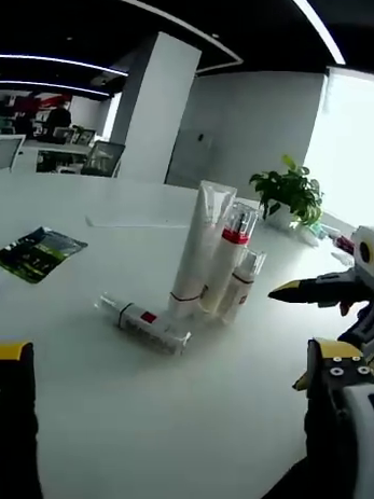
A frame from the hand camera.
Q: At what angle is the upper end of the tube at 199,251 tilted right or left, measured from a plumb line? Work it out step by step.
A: Ends: upper 218,184; lower 179,319
Axis, lower to upper (right, down, forward): x=0.24, y=-0.89, z=-0.38
Up: x=0.27, y=-0.87, z=-0.40
Result: 2 degrees left
